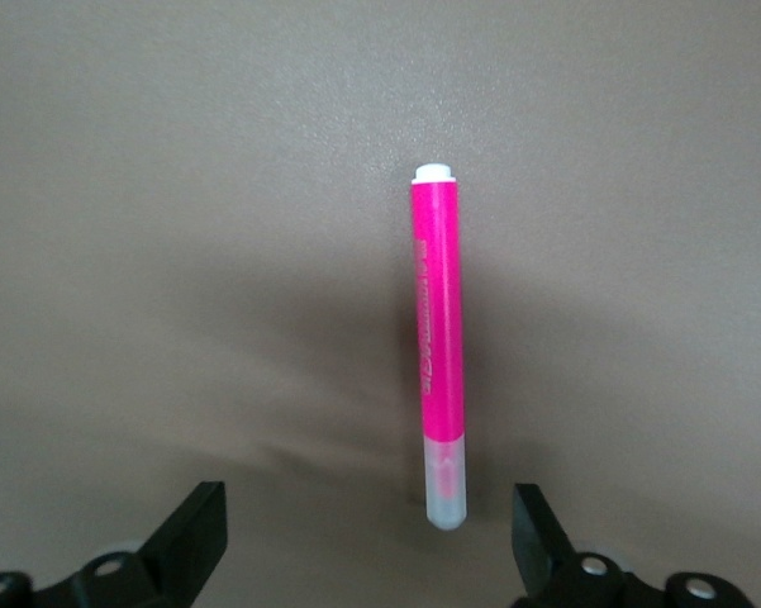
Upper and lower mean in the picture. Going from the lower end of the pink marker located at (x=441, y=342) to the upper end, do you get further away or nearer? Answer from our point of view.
nearer
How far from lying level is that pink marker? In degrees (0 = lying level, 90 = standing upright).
3 deg
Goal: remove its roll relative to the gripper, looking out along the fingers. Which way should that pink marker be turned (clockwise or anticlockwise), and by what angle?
turn it clockwise by 2 deg
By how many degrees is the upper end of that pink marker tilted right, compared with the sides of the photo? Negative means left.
-2
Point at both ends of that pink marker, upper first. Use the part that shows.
(x=434, y=163) and (x=448, y=528)
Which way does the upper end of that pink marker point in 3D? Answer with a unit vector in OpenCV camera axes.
(-0.07, -0.96, -0.26)
